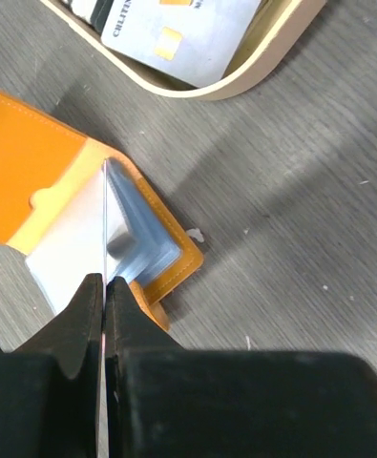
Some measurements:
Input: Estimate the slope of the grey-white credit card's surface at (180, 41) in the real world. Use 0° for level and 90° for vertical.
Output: 30°
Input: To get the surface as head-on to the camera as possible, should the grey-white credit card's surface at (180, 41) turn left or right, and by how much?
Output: turn it 3° left
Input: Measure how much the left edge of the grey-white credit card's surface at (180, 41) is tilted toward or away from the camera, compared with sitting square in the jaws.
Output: 6° away
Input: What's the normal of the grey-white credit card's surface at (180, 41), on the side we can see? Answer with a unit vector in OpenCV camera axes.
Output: (0.06, 0.46, -0.88)
